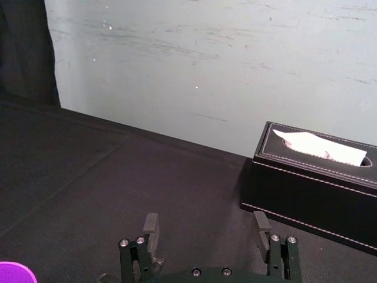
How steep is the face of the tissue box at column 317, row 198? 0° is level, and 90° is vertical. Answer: 88°
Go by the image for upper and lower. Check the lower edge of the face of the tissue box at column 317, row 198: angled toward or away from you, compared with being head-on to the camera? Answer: away
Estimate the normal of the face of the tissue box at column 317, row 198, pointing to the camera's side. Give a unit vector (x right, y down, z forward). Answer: [-0.41, 0.44, -0.80]
